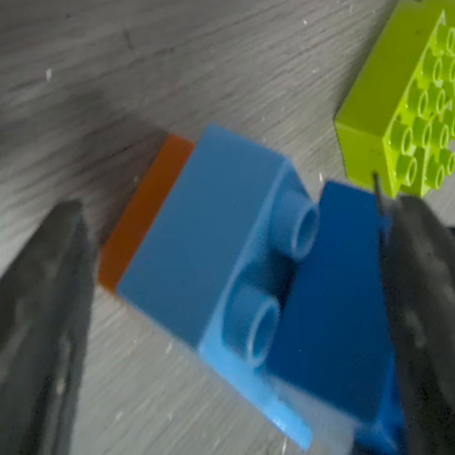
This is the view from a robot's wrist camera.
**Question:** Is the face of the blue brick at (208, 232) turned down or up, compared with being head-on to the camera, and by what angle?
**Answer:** Up by 20 degrees

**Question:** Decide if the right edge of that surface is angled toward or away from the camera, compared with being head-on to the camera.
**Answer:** Toward

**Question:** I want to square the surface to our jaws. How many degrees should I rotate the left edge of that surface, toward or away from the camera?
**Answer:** Turn it toward the camera by 19 degrees

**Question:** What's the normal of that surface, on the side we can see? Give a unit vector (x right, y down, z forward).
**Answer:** (-0.33, -0.32, -0.89)

